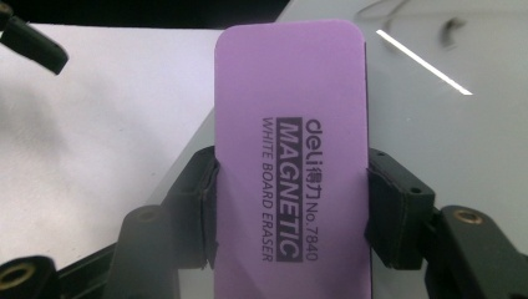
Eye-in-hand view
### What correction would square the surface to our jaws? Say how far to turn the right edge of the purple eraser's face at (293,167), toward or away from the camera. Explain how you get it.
Normal (right, down, forward): (-0.12, -0.03, -0.99)
Line between the fingertips: (1.00, 0.01, 0.01)
Result: turn it 7° away from the camera

